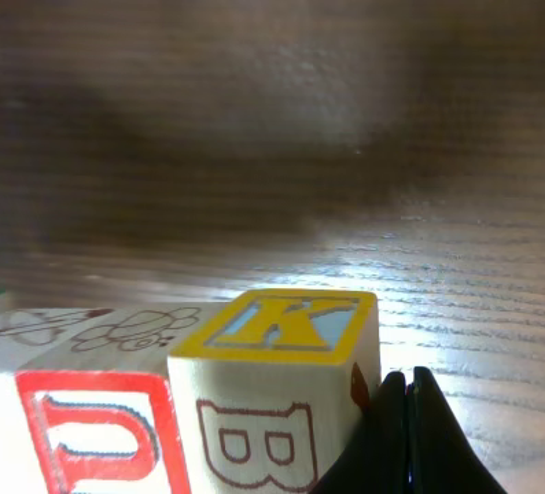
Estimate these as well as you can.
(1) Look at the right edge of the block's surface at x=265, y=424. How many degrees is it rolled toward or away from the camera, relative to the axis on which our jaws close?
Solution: Toward by 8 degrees.
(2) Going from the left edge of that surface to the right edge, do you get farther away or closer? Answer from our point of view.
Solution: Closer.
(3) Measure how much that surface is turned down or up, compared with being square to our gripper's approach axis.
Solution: Up by 10 degrees.
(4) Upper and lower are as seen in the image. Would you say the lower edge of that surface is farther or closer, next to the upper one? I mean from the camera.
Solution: Farther.
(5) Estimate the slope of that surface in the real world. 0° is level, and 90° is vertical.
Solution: 6 degrees.
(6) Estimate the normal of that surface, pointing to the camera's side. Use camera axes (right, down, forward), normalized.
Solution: x=-0.40, y=0.24, z=-0.89
